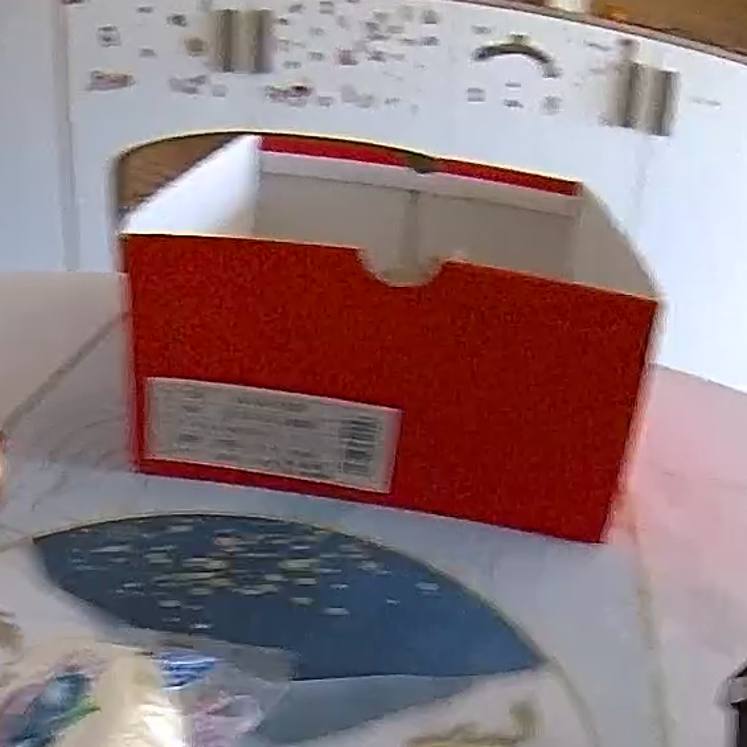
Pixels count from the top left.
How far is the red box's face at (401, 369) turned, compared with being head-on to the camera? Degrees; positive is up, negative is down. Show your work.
Normal (right, down, forward): x=-0.08, y=0.35, z=-0.93
Result: -20
